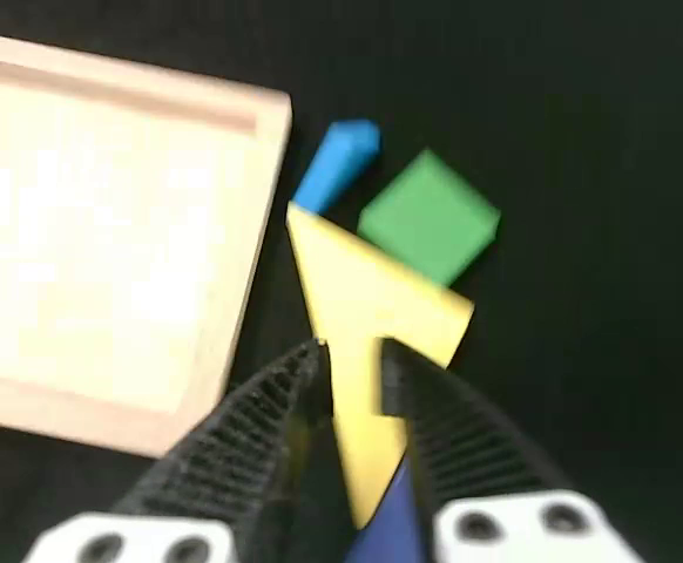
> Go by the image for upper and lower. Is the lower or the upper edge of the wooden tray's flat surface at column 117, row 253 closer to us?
the lower edge
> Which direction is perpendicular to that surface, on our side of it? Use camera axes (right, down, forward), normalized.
(0.09, -0.35, -0.93)
